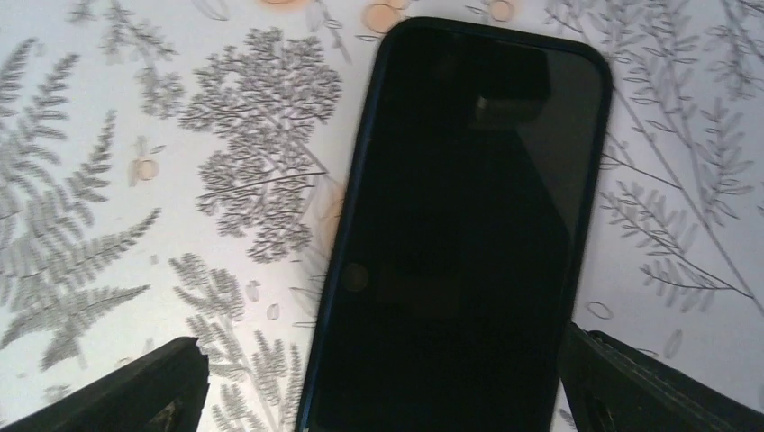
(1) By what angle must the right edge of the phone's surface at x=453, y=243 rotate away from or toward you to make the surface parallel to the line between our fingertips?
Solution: Turn it 3° away from me.
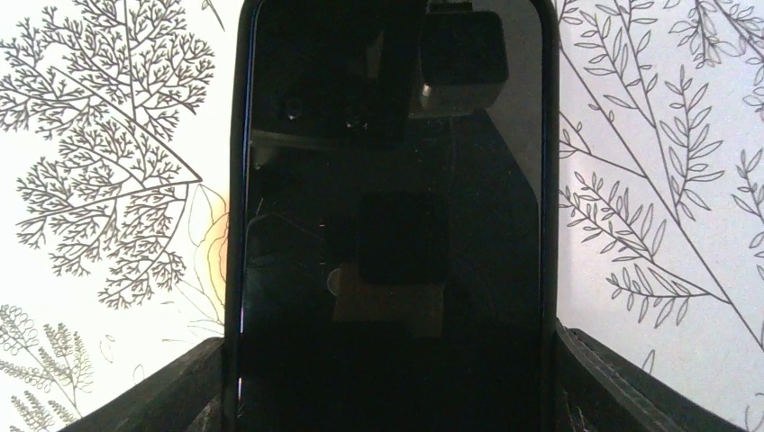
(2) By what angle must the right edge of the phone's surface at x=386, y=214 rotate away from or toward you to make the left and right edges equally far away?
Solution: Turn it 2° toward me.
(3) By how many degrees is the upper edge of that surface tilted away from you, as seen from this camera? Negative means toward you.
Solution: 2
